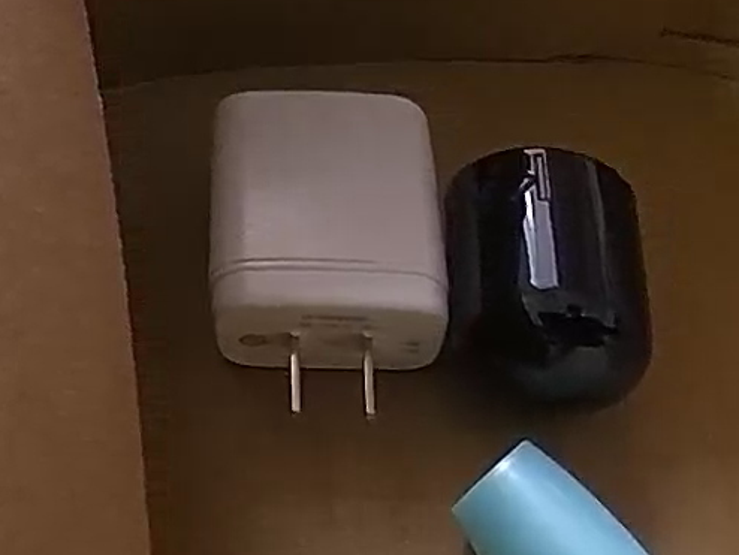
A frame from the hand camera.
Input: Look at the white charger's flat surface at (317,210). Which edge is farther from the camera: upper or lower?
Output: the upper edge
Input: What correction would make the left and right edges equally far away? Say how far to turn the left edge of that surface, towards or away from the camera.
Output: turn it 4° away from the camera
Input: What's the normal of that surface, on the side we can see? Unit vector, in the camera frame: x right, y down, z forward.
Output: [0.11, -0.50, -0.86]
